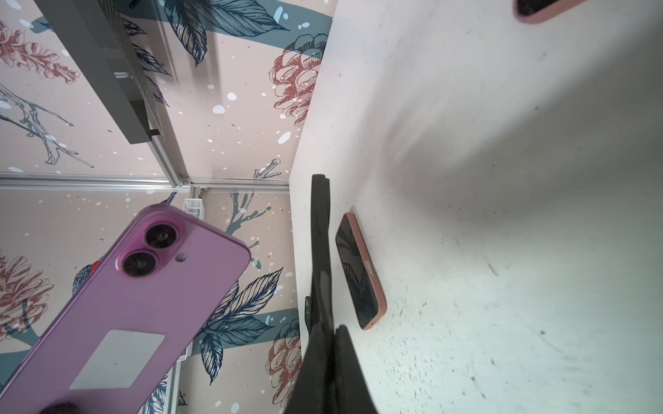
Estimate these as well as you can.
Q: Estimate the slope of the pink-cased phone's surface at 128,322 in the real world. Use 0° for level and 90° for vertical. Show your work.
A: Normal (right, down, forward): x=0.47, y=0.37, z=-0.80
Up: x=-0.94, y=0.01, z=-0.34
Result: 80°.
